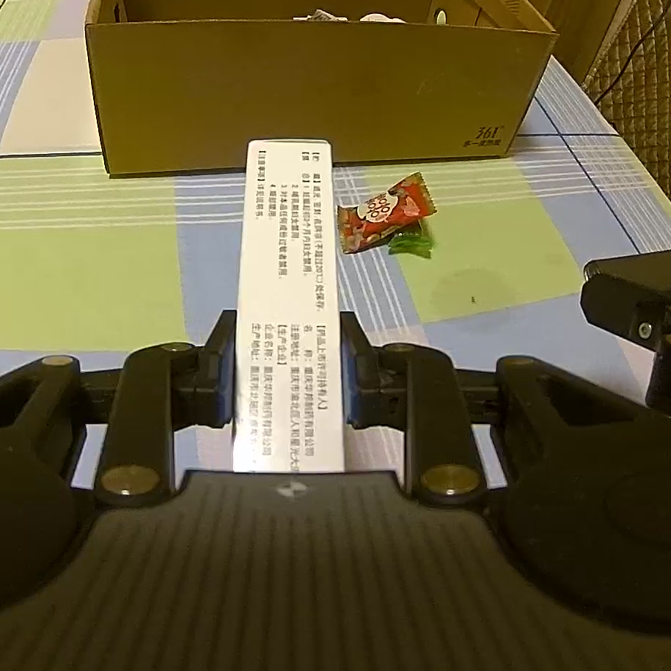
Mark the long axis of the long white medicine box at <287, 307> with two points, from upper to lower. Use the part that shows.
<285, 139> and <290, 473>
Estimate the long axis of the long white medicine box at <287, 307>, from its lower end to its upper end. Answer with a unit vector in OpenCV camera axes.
x=-0.06, y=-0.93, z=0.37
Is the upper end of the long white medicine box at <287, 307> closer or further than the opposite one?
further
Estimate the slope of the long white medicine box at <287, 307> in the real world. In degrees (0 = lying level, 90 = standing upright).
6 deg
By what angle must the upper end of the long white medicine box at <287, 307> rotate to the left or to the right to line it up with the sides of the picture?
turn it 1 deg to the right
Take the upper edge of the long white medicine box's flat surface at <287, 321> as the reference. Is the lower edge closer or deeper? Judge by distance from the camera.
closer
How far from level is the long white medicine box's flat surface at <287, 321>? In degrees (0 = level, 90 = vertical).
8 deg
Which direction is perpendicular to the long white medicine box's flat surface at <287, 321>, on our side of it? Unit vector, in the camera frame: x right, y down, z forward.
x=0.10, y=-0.38, z=-0.92
